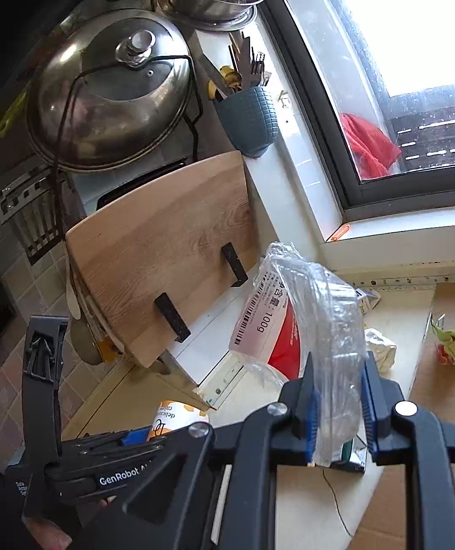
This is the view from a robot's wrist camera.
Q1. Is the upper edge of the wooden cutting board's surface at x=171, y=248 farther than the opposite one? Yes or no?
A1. no

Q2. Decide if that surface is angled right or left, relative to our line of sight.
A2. right

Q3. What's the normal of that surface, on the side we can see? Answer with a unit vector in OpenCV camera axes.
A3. x=0.69, y=0.22, z=-0.69

